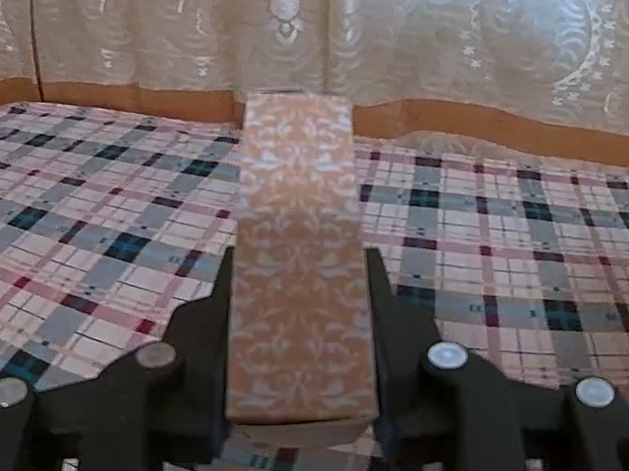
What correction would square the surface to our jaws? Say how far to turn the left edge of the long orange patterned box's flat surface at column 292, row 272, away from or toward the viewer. Turn it away from the viewer by 1 degree.
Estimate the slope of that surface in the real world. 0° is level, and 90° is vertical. 24 degrees.
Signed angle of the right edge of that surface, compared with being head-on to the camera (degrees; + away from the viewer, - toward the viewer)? 1
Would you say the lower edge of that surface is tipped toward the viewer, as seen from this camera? Yes.
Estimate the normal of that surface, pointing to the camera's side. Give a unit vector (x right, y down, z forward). [0.05, -0.50, -0.86]
